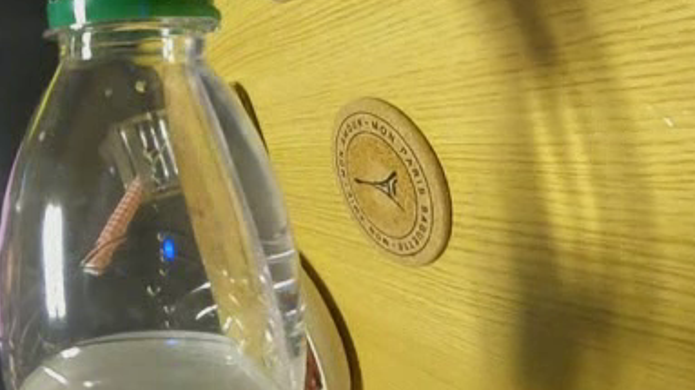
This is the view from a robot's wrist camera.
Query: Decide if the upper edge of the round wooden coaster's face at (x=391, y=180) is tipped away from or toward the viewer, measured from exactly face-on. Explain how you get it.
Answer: Normal (right, down, forward): (-0.84, 0.25, -0.47)
Result: Toward
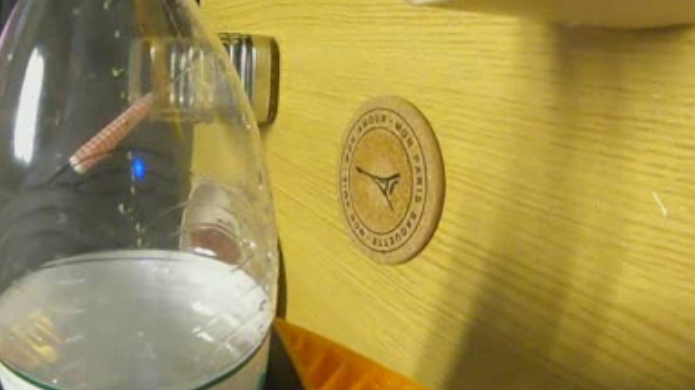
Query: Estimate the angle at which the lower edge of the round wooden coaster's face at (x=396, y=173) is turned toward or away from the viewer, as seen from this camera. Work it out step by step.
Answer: Normal (right, down, forward): (-0.84, -0.03, -0.54)
Result: 4 degrees toward
